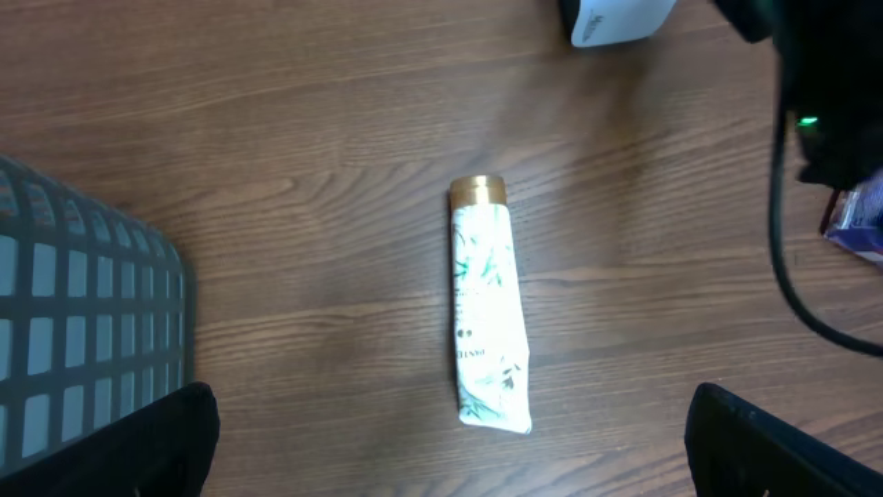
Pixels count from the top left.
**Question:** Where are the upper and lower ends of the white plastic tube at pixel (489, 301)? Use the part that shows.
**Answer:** (480, 176) and (499, 434)

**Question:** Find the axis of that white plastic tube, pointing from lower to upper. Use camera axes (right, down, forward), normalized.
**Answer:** (-0.06, -0.99, 0.15)

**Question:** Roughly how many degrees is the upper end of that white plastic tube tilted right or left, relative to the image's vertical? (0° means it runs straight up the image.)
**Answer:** Left by 4 degrees.

